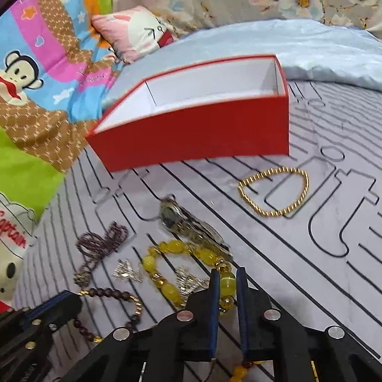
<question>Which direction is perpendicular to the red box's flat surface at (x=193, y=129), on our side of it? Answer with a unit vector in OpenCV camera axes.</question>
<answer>x=-0.21, y=0.78, z=-0.59</answer>
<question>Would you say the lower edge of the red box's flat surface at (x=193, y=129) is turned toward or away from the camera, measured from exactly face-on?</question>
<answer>away</answer>
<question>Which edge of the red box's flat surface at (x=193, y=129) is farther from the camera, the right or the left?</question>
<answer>left</answer>
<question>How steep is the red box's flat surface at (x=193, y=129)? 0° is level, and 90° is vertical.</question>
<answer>90°</answer>
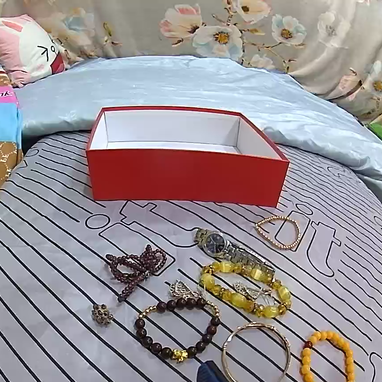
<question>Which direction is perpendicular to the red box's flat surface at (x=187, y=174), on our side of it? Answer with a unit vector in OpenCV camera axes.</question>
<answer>x=0.13, y=0.56, z=-0.82</answer>
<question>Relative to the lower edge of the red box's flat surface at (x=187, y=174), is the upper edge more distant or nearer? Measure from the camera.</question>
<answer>nearer</answer>
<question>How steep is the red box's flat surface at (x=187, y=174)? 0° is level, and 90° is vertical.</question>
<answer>90°</answer>
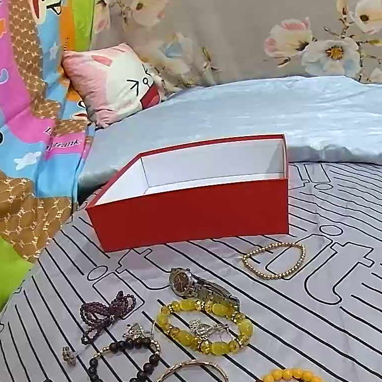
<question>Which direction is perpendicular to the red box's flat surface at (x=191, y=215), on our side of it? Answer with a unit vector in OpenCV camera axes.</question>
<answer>x=-0.20, y=0.45, z=-0.87</answer>
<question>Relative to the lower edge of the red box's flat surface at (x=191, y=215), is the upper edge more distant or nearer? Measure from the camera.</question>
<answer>nearer</answer>
